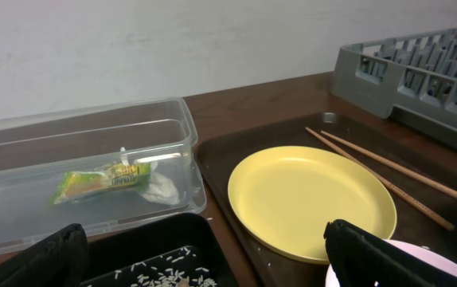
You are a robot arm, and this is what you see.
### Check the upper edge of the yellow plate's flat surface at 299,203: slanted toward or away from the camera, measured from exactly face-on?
Away from the camera

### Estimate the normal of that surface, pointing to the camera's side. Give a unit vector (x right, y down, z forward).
x=-0.01, y=-0.83, z=-0.56

